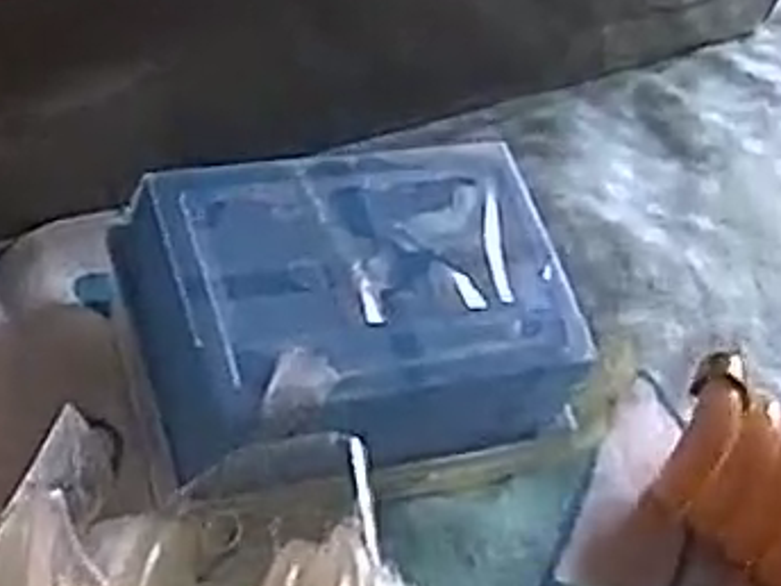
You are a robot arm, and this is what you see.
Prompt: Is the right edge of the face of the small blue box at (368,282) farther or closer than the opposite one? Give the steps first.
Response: Normal (right, down, forward): (0.32, -0.53, -0.79)
Result: Farther.

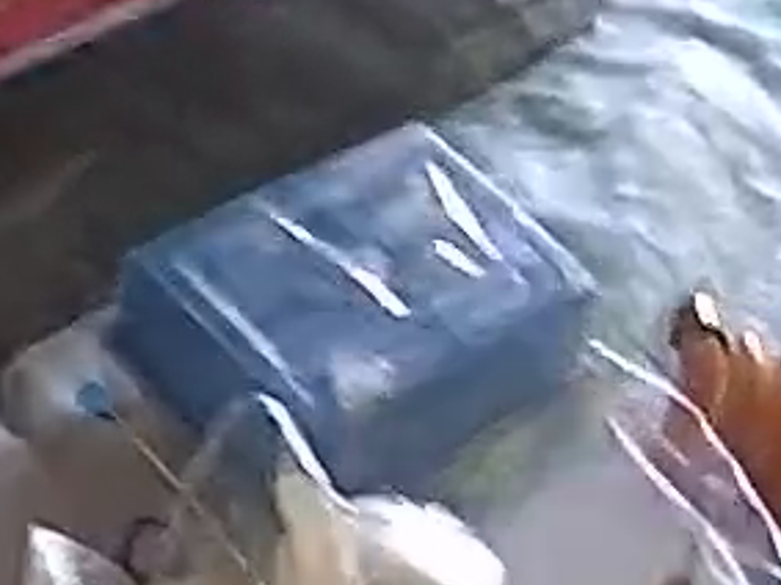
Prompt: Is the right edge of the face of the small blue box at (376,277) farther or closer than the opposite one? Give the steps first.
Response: Normal (right, down, forward): (0.22, -0.72, -0.66)
Result: Farther.

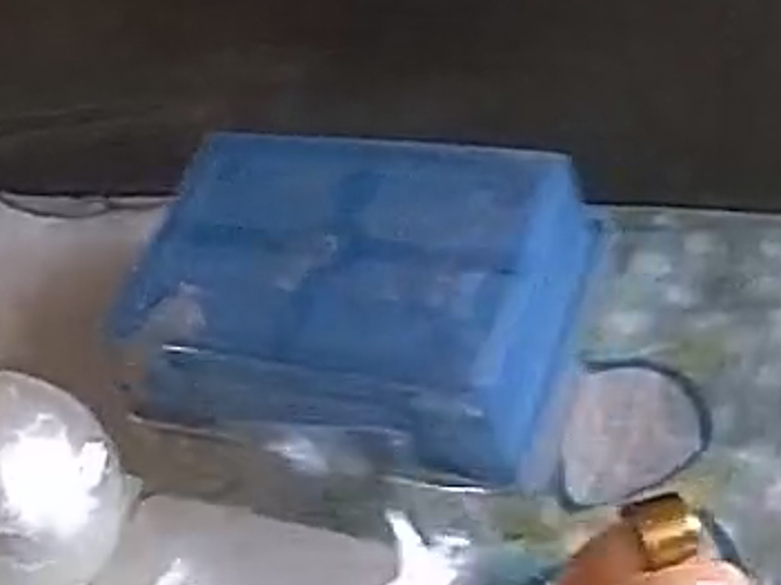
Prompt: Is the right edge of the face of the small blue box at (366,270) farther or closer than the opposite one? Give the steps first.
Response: Normal (right, down, forward): (-0.23, -0.60, -0.77)
Result: Closer.

